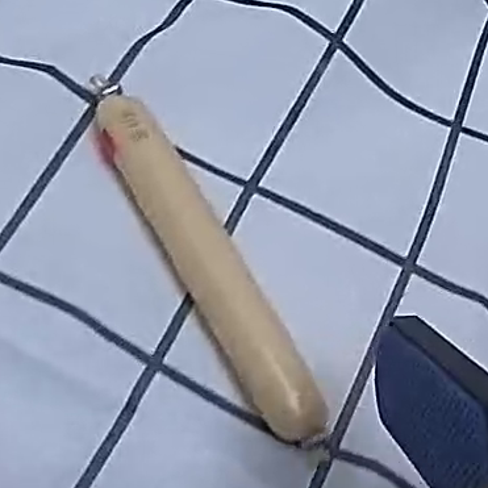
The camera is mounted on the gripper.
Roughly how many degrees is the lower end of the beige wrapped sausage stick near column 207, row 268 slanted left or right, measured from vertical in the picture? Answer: 30° right
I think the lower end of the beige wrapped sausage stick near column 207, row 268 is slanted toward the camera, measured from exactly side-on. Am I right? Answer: Yep
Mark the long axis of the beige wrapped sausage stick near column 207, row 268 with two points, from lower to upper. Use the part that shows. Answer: column 312, row 449 and column 102, row 86
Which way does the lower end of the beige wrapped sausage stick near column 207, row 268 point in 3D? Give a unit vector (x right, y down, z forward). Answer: (0.49, 0.82, -0.29)
